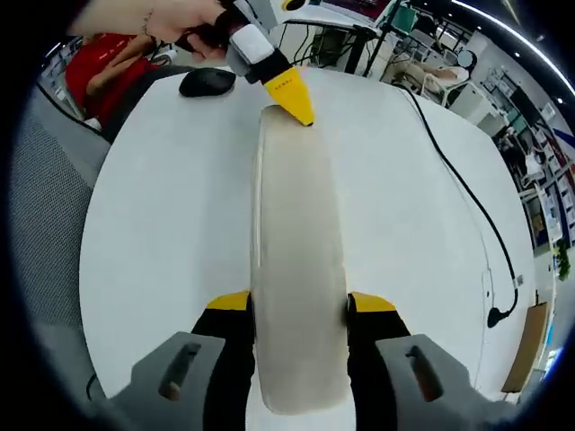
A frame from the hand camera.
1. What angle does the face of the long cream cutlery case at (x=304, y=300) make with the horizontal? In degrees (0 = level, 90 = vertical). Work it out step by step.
Normal (right, down, forward): x=0.10, y=-0.36, z=-0.93
Up: x=0.10, y=-0.38, z=-0.92
Result: 1 degree
